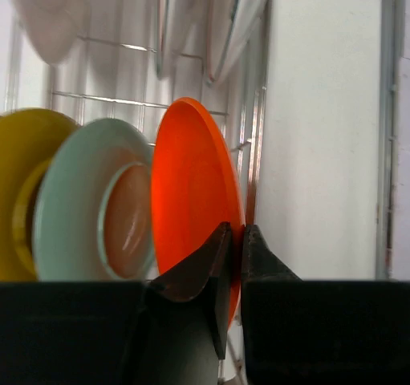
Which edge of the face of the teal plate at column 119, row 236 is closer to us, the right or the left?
Left.
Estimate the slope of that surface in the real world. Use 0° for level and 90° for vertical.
52°.
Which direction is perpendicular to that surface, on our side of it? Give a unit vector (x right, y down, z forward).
(0.83, 0.01, -0.55)
